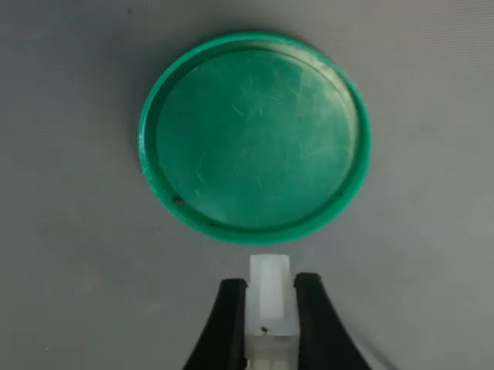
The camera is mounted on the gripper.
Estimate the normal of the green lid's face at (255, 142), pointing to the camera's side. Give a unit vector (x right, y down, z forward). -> x=0.00, y=0.50, z=-0.87
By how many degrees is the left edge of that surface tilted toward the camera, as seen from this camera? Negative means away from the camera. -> 1
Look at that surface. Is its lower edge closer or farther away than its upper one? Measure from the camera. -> farther away
